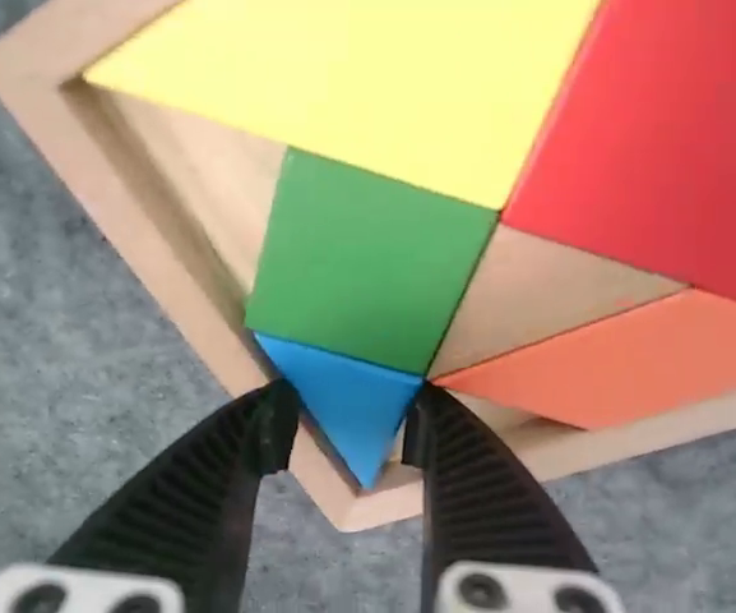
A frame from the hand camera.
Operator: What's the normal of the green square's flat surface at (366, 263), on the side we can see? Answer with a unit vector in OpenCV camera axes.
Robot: (-0.08, 0.53, -0.84)
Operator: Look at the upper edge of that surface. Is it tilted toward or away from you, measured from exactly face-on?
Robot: Toward.
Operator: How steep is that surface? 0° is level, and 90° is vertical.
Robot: 3°.
